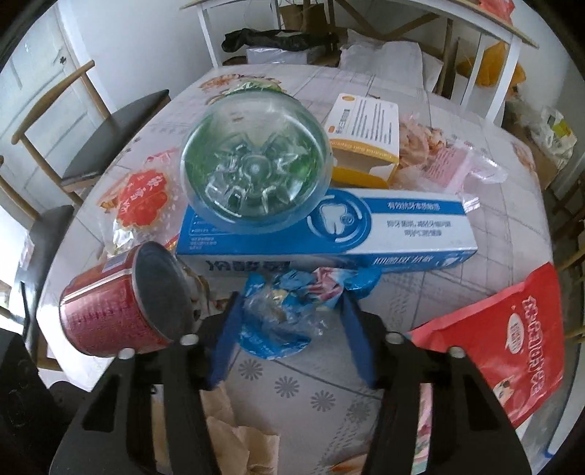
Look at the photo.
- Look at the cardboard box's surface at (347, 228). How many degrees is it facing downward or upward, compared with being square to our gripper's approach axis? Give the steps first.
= Normal (right, down, forward): (-0.07, -0.44, -0.89)
Fingers: (-0.01, -0.24, 0.97)
Result: 40 degrees up
